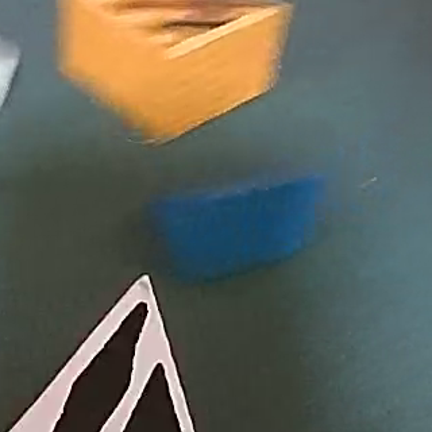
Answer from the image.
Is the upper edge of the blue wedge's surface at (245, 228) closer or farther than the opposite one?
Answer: closer
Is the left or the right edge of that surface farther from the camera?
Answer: right
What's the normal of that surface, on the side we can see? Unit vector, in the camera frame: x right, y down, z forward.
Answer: x=0.45, y=0.56, z=-0.70
